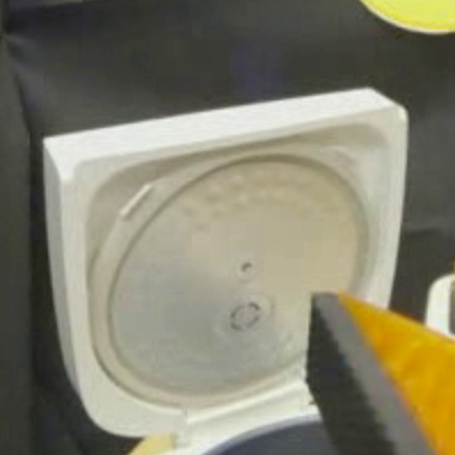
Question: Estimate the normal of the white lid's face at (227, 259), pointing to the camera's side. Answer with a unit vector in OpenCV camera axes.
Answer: [0.46, 0.42, -0.78]

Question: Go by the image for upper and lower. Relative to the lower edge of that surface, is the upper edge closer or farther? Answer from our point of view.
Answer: Closer.

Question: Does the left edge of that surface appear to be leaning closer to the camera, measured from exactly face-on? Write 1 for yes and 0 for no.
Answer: 1

